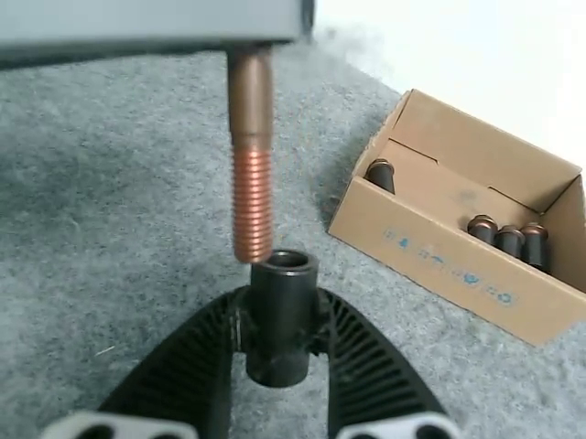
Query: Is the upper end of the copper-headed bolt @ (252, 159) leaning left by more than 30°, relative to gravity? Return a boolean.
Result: False
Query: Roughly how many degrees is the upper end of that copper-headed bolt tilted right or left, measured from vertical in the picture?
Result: Left by 1°
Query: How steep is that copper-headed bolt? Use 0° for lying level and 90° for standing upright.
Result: 58°
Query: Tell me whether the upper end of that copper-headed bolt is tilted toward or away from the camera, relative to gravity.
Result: Away from the camera
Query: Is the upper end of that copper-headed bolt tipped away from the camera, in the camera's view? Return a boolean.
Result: False
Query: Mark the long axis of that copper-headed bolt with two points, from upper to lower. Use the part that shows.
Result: (249, 47) and (254, 262)
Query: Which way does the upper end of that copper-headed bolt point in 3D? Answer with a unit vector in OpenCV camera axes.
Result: x=0.01, y=-0.96, z=-0.29
